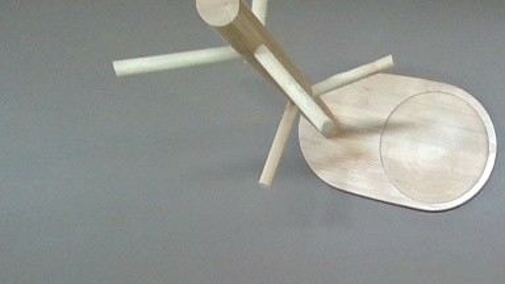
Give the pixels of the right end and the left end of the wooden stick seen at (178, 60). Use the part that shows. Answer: (238, 52) and (114, 69)
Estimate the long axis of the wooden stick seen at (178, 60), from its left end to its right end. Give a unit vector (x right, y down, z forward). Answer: x=0.97, y=-0.23, z=0.05
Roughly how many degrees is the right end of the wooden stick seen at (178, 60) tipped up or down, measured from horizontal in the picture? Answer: up by 8 degrees
